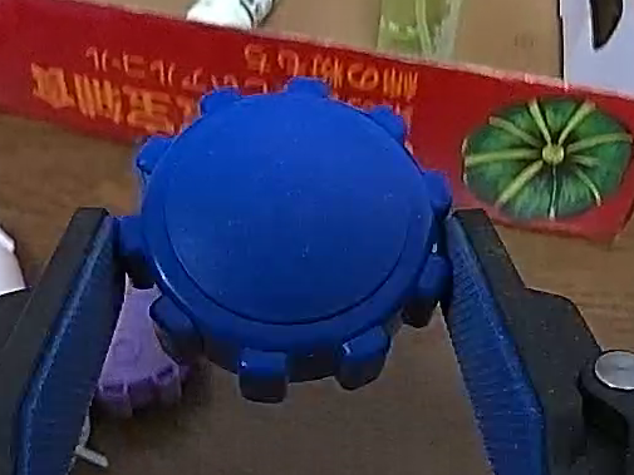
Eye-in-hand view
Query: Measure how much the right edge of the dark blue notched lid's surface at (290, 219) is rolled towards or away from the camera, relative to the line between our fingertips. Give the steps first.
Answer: Normal (right, down, forward): x=0.07, y=-0.34, z=-0.94
Line between the fingertips: x=1.00, y=0.00, z=0.05
Result: away by 1°
